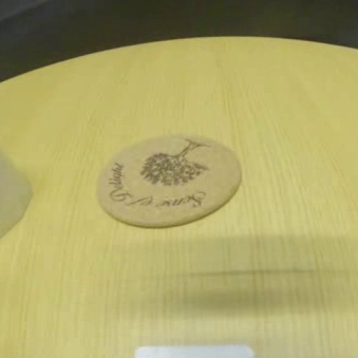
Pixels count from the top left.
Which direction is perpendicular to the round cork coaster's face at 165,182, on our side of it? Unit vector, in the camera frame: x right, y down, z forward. x=-0.15, y=-0.69, z=-0.71
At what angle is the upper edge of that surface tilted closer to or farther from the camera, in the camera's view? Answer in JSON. {"direction": "farther", "degrees": 44}
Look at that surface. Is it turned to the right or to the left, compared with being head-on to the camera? Left
